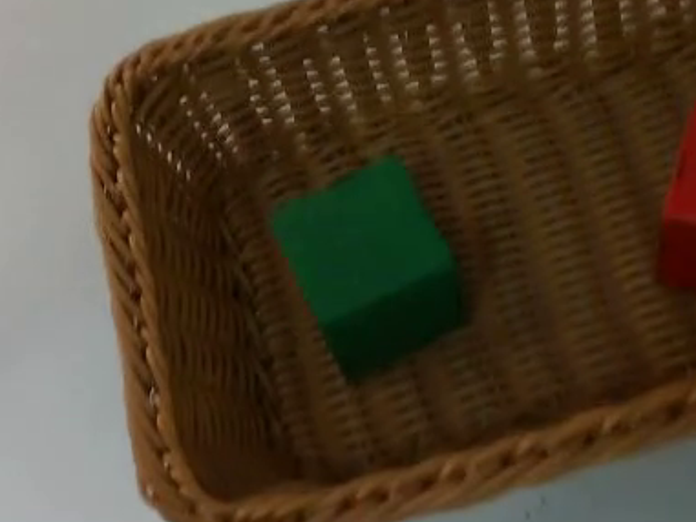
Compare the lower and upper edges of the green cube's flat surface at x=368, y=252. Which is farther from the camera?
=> Upper
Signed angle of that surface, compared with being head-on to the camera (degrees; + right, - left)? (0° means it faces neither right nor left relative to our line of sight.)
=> -11
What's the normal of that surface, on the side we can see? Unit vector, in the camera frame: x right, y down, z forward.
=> [-0.19, -0.46, -0.87]
